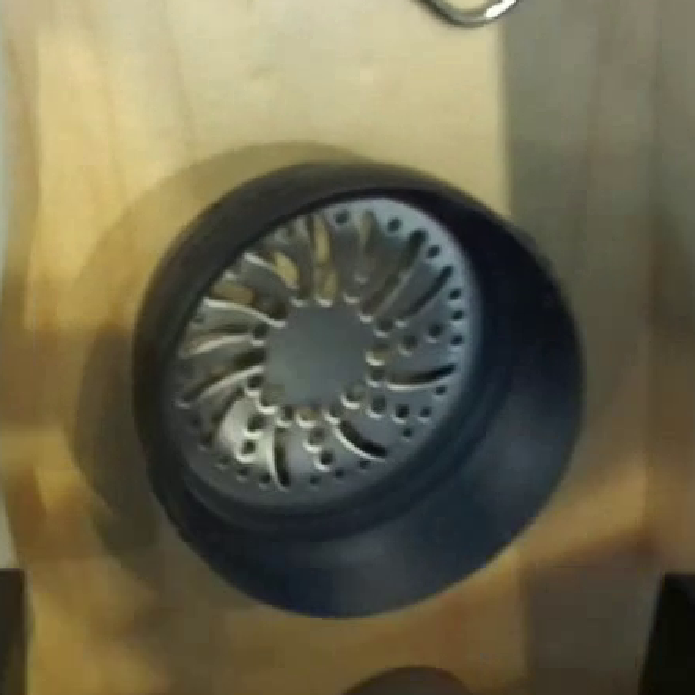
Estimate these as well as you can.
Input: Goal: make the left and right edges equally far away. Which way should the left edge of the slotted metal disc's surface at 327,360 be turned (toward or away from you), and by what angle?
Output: turn it away from me by 18 deg
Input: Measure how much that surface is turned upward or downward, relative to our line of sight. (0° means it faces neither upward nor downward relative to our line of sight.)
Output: down by 22 deg
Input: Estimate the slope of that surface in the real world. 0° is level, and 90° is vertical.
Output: 6 deg
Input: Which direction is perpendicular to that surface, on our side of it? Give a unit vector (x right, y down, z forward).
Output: [0.31, 0.35, -0.89]
